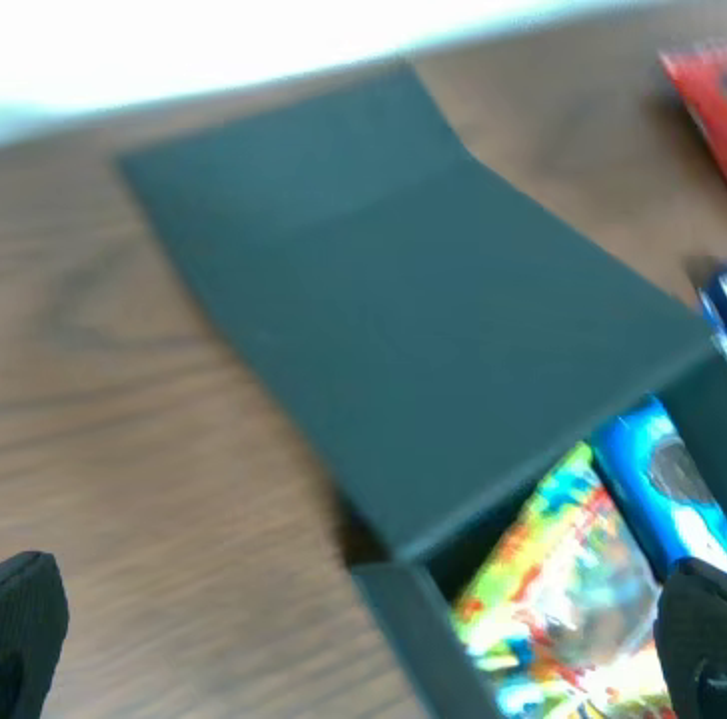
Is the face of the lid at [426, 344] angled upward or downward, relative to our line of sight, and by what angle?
42° upward
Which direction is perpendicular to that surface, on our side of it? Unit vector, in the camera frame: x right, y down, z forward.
[0.03, -0.65, -0.76]
